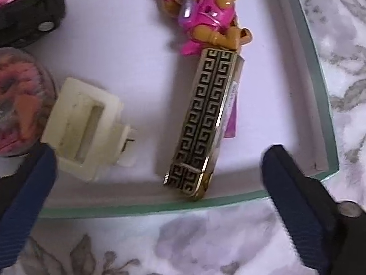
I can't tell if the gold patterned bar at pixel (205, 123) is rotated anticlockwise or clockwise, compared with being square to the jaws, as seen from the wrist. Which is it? clockwise
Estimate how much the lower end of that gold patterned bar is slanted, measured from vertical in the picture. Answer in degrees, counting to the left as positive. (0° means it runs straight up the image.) 15
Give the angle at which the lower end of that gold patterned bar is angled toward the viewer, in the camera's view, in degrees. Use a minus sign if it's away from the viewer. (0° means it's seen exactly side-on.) 0
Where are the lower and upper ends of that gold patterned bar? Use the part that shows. (183, 197) and (224, 49)
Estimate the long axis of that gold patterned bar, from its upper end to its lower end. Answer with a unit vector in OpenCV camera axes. (-0.27, 0.96, 0.07)
